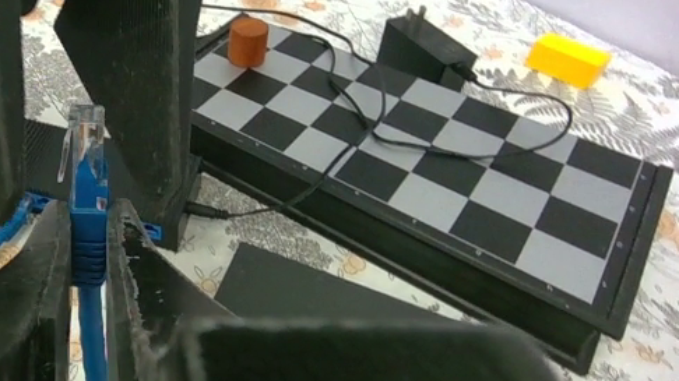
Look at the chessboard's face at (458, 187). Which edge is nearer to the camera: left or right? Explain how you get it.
Normal (right, down, forward): x=0.22, y=-0.69, z=-0.69
Result: Left.
